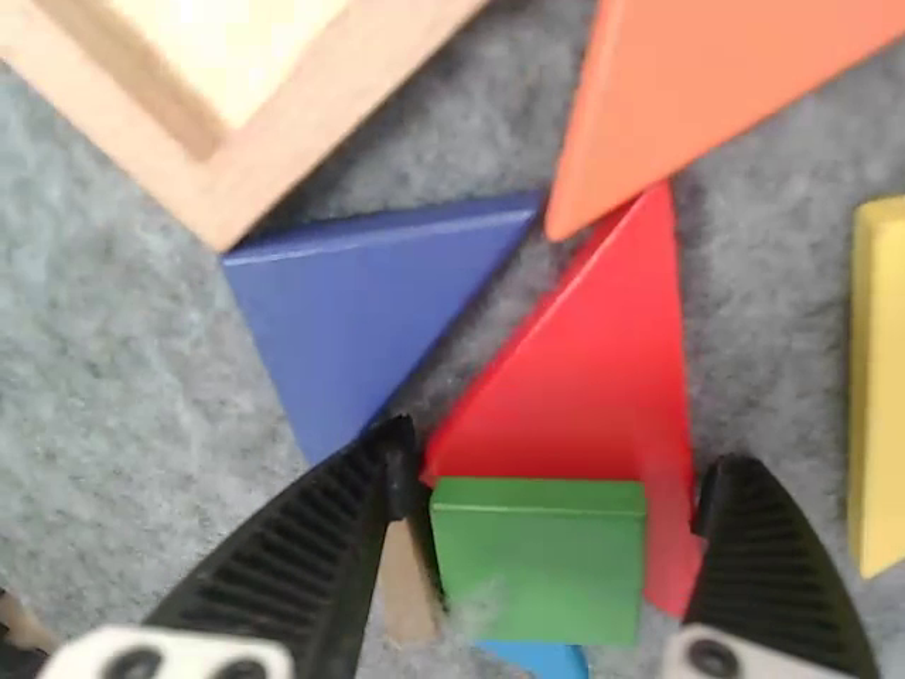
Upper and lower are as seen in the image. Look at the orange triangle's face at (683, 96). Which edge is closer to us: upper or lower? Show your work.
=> Normal (right, down, forward): (-0.03, 0.54, -0.84)
Result: upper
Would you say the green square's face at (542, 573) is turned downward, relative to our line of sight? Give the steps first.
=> Normal (right, down, forward): (-0.17, 0.52, -0.84)
Result: yes
